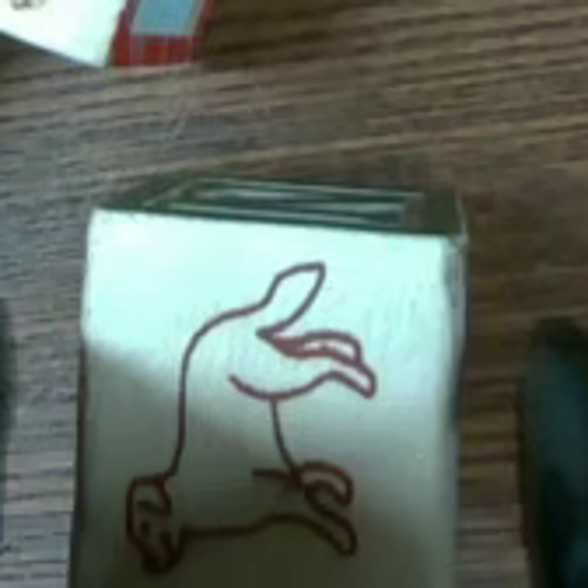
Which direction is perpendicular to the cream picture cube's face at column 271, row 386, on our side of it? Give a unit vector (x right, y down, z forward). [-0.11, 0.21, -0.97]
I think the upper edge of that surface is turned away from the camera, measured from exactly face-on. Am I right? No.
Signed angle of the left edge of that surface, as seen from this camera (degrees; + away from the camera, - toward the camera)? 8
